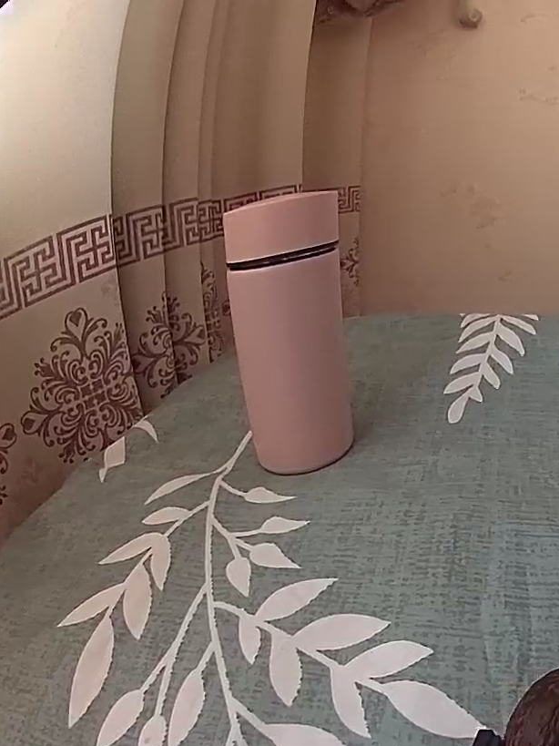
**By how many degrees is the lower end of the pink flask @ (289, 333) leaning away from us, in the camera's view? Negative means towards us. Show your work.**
Ends: lower (312, 471); upper (277, 196)
Axis, upper to lower (right, down, forward): x=0.20, y=0.93, z=0.31
Result: 15

